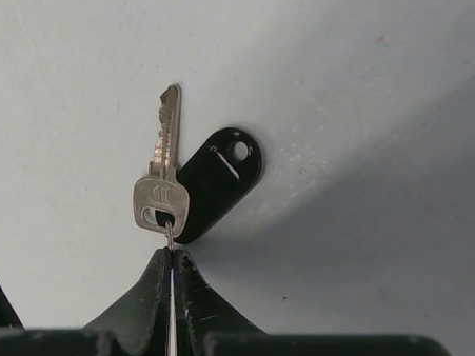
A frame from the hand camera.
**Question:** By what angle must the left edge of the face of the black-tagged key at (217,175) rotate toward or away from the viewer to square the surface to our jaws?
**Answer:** Turn it 29 degrees toward the viewer.

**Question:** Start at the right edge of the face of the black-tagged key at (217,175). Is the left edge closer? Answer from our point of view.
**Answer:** Nope.

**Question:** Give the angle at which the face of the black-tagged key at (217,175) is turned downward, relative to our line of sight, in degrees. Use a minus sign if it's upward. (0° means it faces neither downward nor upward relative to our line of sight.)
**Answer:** 6

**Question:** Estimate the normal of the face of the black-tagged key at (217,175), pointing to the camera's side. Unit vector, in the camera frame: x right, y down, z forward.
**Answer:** x=-0.37, y=0.10, z=-0.92

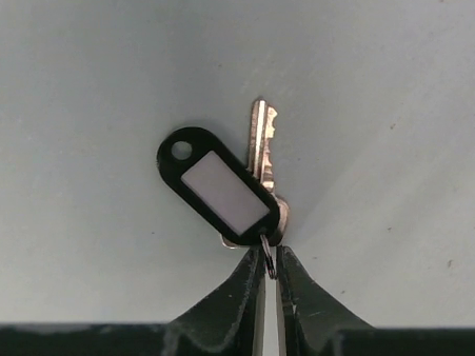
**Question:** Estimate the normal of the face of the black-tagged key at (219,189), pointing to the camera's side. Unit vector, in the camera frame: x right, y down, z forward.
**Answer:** x=0.13, y=0.37, z=-0.92

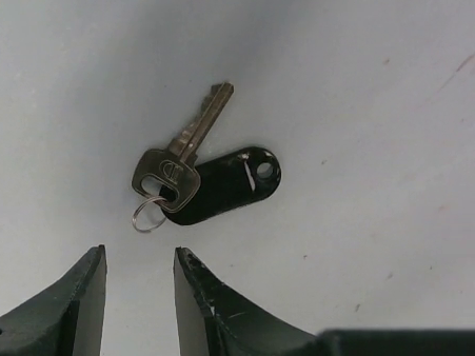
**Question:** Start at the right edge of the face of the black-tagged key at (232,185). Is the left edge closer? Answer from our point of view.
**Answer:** Yep.

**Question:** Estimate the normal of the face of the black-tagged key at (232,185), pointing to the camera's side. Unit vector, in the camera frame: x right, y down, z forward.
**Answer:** x=0.22, y=0.26, z=-0.94

